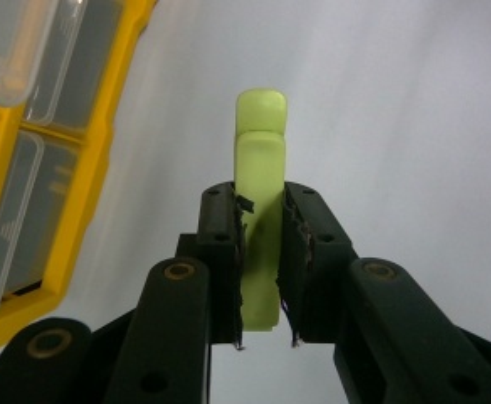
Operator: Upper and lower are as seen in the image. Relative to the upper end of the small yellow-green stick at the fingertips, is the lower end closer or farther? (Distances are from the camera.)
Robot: farther
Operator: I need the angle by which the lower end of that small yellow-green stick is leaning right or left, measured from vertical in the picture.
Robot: 0 degrees
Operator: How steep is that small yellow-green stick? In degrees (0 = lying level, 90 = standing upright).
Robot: 17 degrees
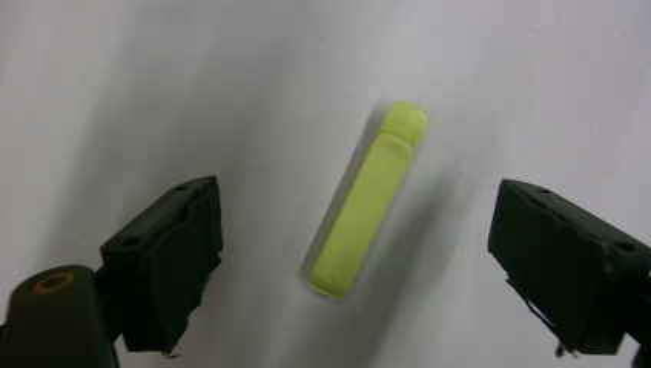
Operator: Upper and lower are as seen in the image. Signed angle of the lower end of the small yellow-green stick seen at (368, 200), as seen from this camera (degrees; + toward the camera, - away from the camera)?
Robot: -4
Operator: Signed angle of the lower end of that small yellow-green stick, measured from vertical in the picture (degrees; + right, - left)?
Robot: -26
